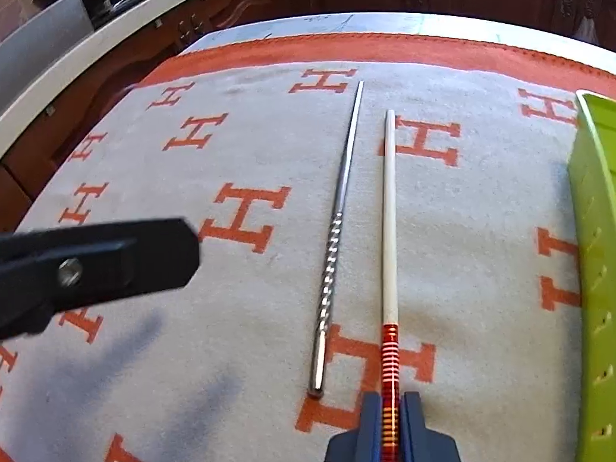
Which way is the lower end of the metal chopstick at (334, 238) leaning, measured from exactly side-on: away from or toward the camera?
toward
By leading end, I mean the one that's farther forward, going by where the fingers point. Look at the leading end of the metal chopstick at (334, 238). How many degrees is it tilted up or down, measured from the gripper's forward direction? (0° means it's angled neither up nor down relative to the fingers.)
up by 48 degrees
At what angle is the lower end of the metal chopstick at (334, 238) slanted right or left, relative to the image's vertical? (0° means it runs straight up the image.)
left by 8 degrees
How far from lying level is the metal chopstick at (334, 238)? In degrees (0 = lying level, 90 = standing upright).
0 degrees
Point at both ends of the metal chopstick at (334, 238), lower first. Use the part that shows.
(315, 397) and (361, 81)
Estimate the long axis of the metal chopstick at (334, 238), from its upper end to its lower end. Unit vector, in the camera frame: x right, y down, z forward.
x=-0.15, y=0.77, z=-0.61
